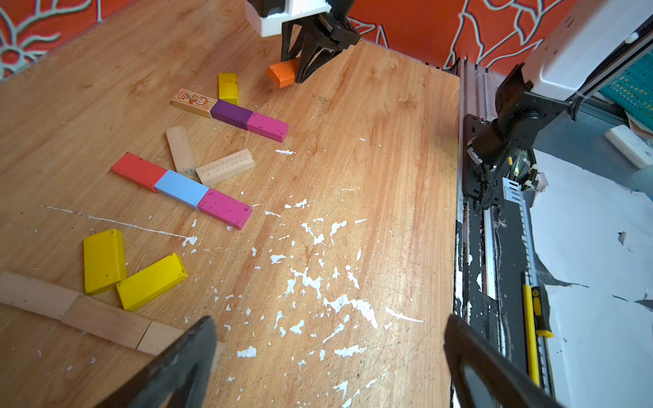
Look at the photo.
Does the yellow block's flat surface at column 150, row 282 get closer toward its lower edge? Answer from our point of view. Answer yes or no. yes
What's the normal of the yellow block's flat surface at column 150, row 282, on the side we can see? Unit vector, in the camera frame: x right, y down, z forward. (0.16, -0.43, -0.89)
